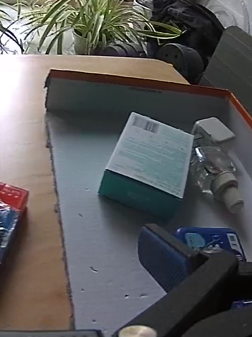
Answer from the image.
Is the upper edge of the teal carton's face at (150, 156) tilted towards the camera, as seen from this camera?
No.

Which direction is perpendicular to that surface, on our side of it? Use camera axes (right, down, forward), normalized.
[0.26, -0.72, -0.64]

